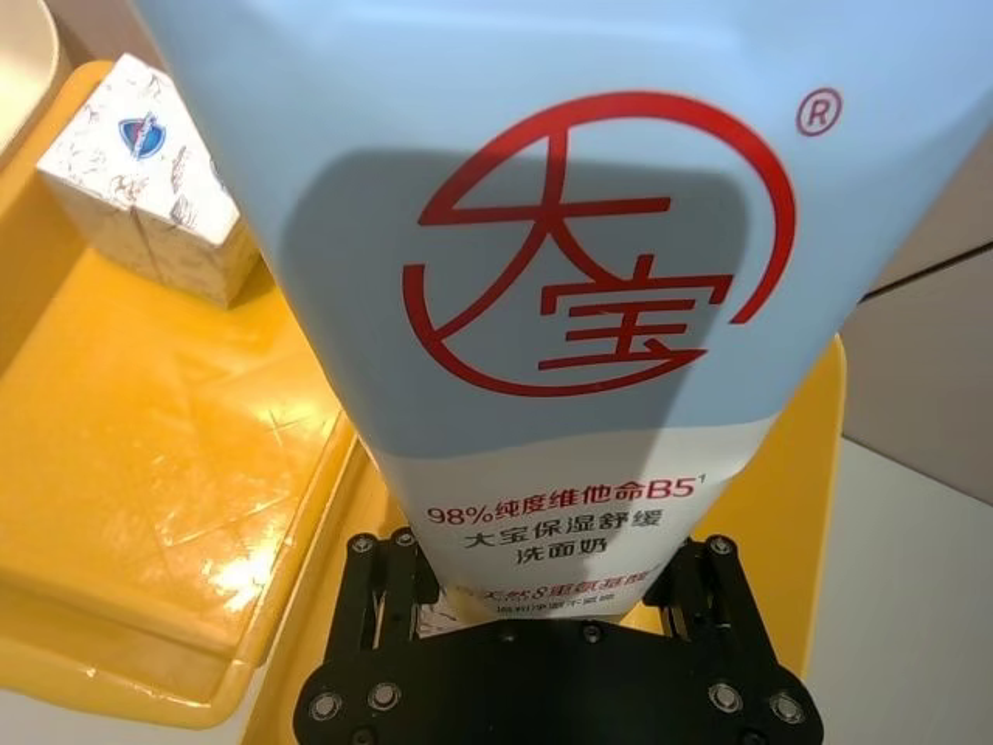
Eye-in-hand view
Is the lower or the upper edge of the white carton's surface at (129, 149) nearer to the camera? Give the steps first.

Normal (right, down, forward): [0.26, -0.19, -0.95]
Result: The lower edge.

